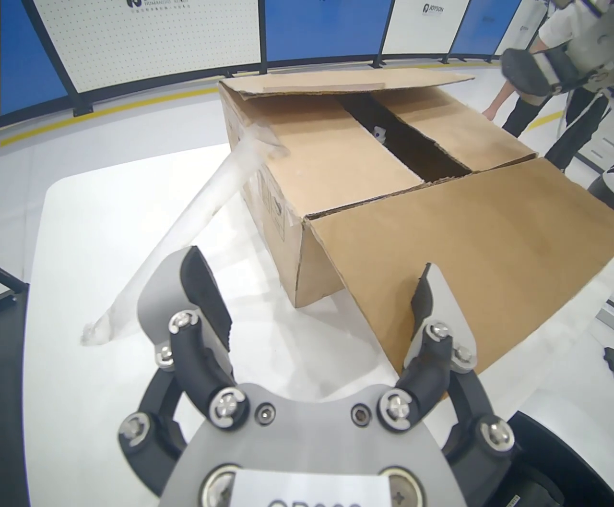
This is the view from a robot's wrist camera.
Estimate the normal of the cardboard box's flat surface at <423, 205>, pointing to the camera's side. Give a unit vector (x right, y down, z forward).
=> (0.09, -0.57, -0.82)
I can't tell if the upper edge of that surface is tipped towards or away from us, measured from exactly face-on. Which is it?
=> Away from us
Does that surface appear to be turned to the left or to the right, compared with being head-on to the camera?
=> To the right
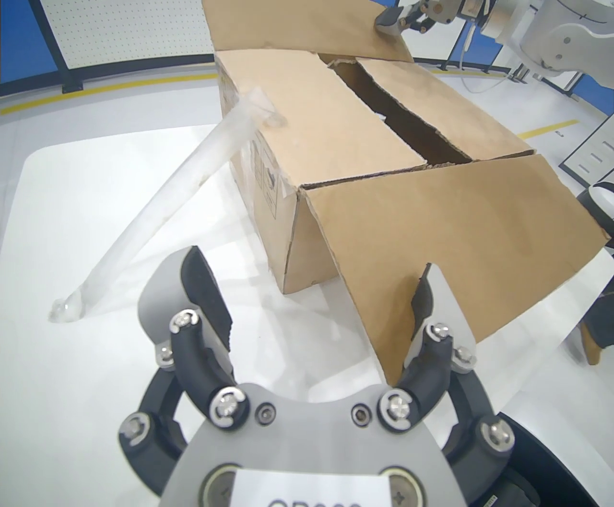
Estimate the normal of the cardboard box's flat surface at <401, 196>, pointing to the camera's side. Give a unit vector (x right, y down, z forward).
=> (0.18, -0.51, -0.84)
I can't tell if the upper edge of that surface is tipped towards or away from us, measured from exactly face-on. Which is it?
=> Away from us
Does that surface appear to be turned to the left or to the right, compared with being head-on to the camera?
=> To the right
